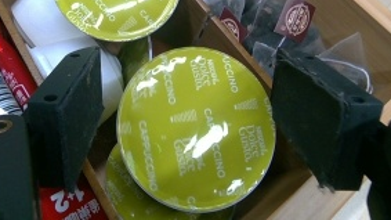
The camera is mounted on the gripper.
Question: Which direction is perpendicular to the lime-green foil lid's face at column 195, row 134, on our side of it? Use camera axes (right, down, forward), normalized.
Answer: x=0.12, y=-0.20, z=-0.97

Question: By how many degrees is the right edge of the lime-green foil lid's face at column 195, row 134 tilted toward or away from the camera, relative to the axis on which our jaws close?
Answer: 1° away from the camera.

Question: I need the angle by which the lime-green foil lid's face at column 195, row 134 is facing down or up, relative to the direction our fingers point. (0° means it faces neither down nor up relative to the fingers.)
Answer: 39° up.

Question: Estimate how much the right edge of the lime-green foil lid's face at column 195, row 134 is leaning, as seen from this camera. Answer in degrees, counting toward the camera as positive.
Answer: -7

